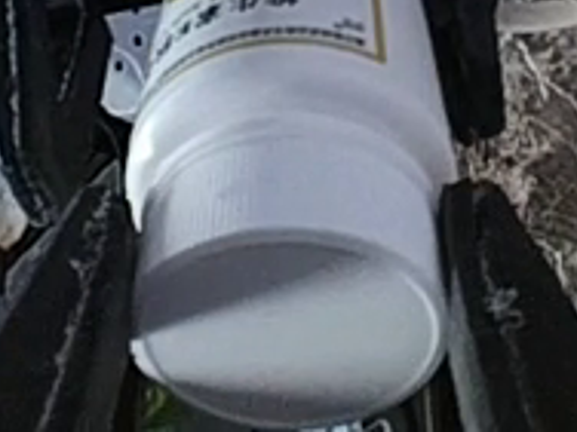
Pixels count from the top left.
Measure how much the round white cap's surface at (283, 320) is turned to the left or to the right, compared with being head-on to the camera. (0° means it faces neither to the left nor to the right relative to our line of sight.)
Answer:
left by 2°
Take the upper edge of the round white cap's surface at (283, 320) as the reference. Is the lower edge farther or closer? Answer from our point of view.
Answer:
farther
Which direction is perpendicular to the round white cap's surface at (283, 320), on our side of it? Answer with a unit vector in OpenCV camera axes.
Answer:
(-0.02, 0.65, -0.76)
